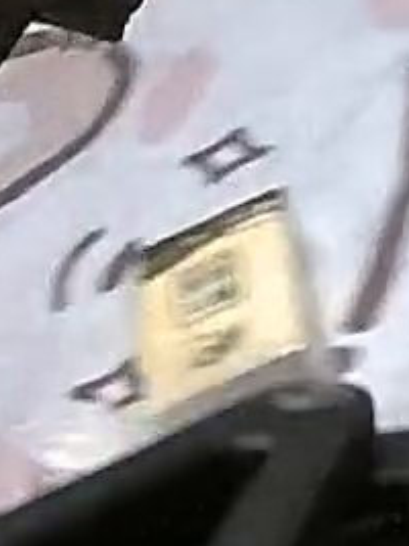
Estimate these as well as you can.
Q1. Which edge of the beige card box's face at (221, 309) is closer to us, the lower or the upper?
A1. The lower edge

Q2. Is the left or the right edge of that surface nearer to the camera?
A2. The right edge

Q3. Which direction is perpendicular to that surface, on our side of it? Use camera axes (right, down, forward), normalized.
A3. x=-0.50, y=-0.64, z=-0.58

